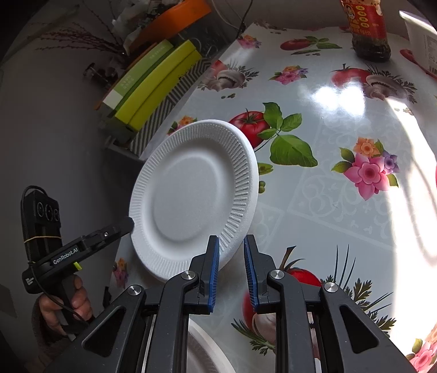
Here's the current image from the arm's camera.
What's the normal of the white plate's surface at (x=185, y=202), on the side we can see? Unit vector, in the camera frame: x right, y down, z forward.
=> (-0.55, -0.33, -0.77)
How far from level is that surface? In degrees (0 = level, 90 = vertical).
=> 6°
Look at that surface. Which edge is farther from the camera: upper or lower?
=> The upper edge
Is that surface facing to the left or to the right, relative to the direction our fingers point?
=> Left
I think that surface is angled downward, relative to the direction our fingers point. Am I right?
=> No
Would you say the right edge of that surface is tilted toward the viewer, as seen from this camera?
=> Yes
